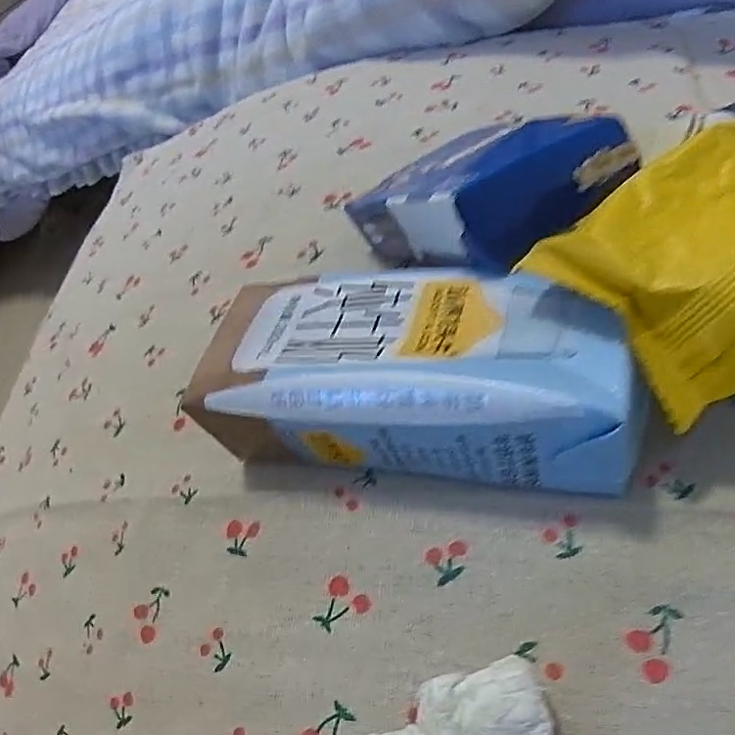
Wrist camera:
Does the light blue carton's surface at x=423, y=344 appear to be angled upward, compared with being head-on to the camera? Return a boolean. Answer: true
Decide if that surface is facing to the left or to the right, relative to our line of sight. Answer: left
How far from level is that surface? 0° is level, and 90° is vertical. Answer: 3°
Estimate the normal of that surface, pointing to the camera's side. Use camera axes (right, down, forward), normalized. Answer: (-0.35, -0.63, -0.69)
